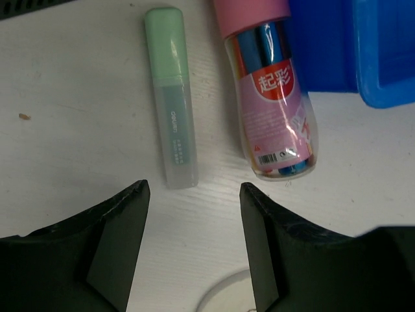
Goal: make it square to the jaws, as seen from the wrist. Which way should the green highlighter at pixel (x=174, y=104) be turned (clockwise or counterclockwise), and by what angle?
Turn it clockwise by 6 degrees
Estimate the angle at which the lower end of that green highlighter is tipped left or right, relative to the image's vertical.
Right by 7 degrees
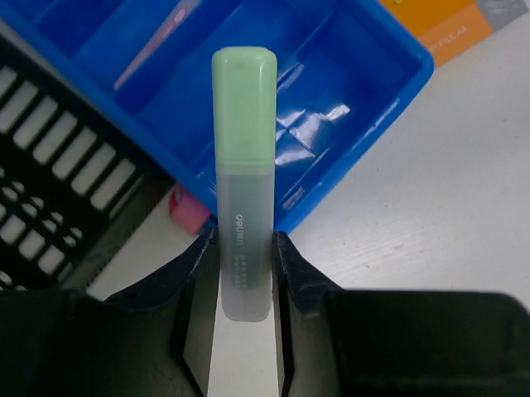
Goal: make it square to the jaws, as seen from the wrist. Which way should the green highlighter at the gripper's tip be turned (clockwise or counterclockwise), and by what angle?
Turn it counterclockwise by 1 degree
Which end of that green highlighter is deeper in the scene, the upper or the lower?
Lower
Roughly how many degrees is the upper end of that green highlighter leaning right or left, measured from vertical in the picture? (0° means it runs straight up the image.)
0 degrees
